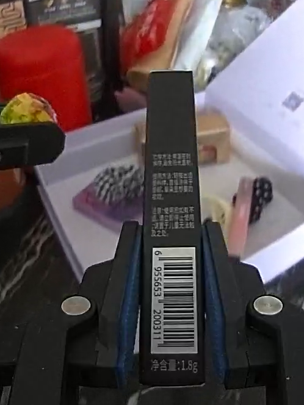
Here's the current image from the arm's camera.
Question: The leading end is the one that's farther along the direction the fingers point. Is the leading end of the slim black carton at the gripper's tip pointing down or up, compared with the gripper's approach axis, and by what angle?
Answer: up by 37°

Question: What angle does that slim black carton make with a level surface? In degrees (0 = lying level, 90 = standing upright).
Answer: 16°

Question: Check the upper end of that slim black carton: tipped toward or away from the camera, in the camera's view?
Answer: away from the camera

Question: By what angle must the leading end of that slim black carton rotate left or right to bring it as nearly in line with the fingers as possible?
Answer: turn it left by 1°

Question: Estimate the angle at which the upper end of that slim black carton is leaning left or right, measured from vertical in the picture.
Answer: right by 1°

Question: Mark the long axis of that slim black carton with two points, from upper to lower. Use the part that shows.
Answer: x=172, y=71 and x=169, y=385

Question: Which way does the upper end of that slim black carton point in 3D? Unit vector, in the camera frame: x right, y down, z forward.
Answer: (0.04, -0.88, 0.47)

